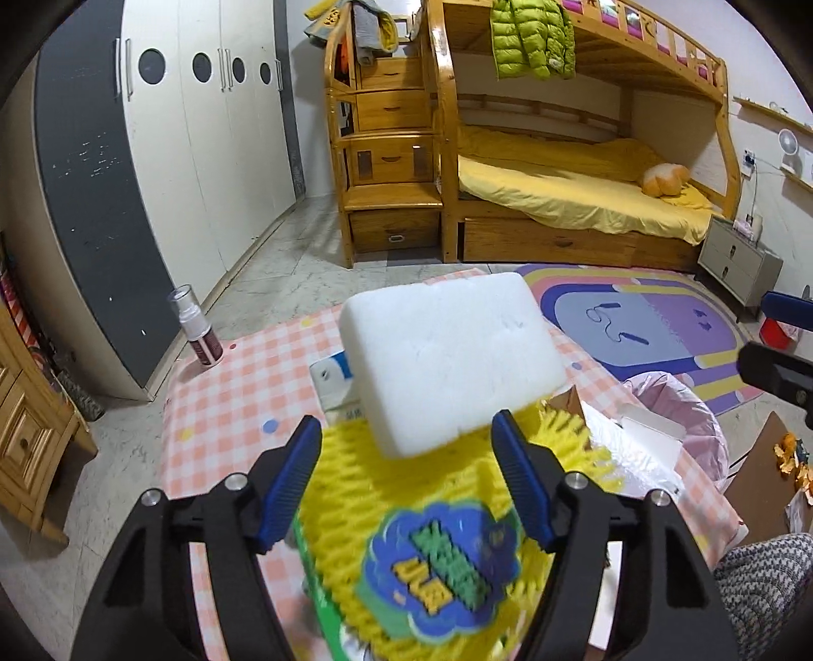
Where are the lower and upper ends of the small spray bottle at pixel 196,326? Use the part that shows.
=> 217,364 and 177,288
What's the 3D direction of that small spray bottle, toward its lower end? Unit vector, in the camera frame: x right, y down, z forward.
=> [0.18, 0.82, 0.54]
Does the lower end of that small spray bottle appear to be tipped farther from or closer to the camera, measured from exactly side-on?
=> Farther from the camera
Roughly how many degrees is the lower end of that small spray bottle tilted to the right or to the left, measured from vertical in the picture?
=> 28 degrees to the right
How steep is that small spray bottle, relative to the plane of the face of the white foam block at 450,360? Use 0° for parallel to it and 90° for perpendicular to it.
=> 46 degrees
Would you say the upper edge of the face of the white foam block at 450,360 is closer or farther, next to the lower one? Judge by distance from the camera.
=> Farther
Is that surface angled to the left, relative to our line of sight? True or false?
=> False
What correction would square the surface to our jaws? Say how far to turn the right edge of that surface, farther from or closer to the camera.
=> Turn it 19 degrees closer to the camera
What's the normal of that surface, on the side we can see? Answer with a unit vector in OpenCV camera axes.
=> [0.34, -0.39, -0.86]
